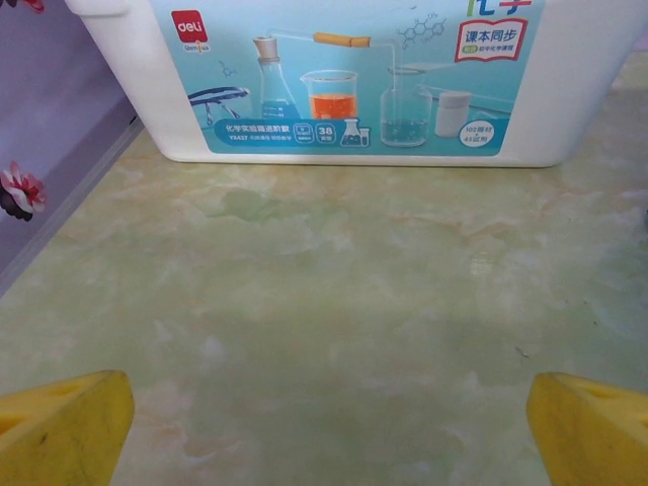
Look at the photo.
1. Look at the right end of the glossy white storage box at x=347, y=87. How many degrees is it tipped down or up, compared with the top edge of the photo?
Up by 1 degree
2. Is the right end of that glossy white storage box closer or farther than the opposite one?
Closer
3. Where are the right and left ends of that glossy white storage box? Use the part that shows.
x=629, y=84 and x=85, y=91
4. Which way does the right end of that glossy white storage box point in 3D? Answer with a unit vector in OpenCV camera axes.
x=0.99, y=0.05, z=-0.16
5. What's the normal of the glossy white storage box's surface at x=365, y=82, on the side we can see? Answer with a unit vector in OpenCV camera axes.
x=-0.14, y=0.80, z=-0.58
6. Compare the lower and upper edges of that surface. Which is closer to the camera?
Upper
